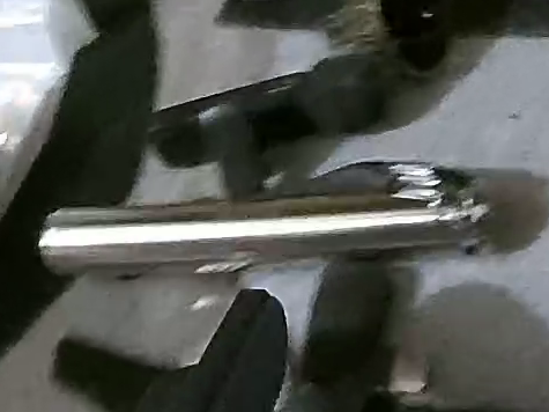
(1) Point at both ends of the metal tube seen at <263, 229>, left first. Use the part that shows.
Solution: <39, 250> and <488, 203>
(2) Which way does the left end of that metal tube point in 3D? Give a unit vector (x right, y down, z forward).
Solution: (-0.95, 0.11, 0.29)
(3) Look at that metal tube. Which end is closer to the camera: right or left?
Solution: Right
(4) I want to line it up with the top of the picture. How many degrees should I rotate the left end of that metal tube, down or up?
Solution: Turn it up by 6°
